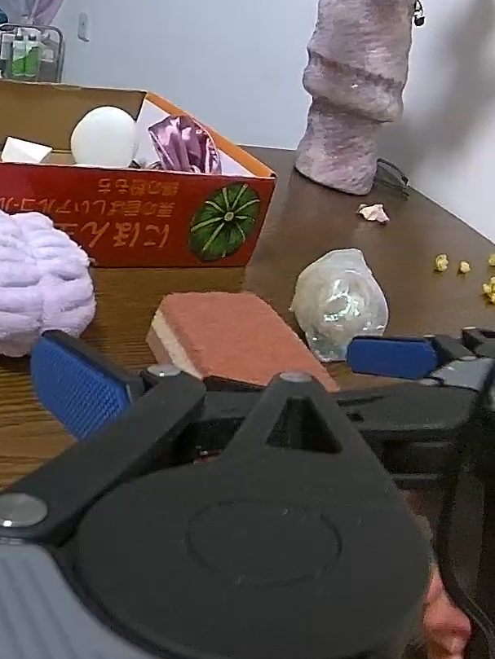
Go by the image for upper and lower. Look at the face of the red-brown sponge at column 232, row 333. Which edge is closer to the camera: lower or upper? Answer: the lower edge
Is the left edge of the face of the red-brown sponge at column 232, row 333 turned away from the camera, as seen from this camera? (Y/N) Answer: N
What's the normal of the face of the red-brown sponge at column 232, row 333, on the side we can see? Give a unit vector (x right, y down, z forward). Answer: x=0.30, y=-0.83, z=-0.47
